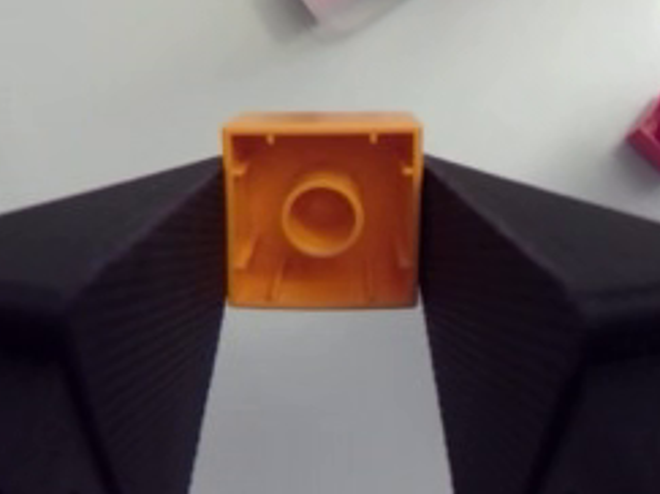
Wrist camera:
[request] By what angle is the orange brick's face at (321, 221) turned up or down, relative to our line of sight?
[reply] down by 13 degrees
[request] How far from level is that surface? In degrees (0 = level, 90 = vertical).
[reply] 20 degrees
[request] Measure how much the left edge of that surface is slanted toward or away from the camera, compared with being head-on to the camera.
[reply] away by 2 degrees
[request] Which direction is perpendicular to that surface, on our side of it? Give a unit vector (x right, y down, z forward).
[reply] [-0.02, 0.27, -0.96]
